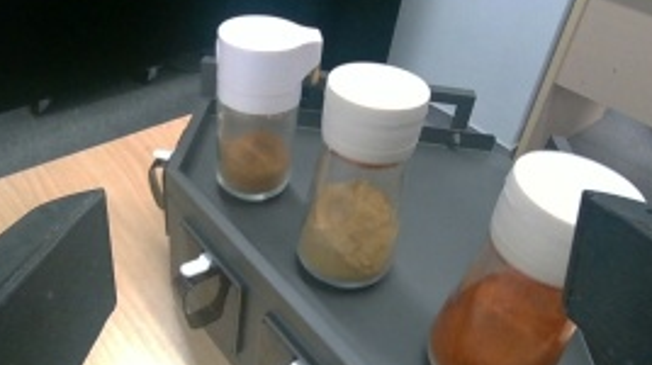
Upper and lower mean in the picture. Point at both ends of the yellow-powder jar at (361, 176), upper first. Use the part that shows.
(382, 63) and (341, 288)
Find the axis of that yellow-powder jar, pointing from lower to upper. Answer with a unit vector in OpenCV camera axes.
(0.11, -0.81, -0.58)
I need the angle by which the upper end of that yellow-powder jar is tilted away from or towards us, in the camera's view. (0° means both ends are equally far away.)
36 degrees towards
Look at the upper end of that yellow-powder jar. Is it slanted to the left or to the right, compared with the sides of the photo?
Right
